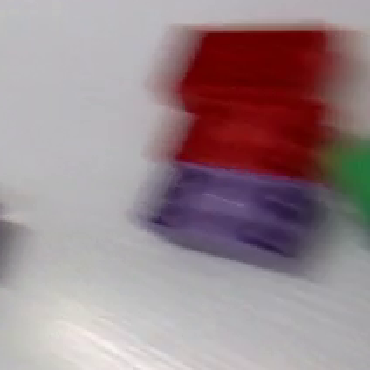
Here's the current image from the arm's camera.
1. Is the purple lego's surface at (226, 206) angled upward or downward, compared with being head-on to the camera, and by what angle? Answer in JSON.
{"direction": "up", "degrees": 22}
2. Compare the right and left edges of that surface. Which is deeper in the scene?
the left edge
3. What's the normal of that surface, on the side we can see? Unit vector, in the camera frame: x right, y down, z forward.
[-0.28, -0.39, -0.88]
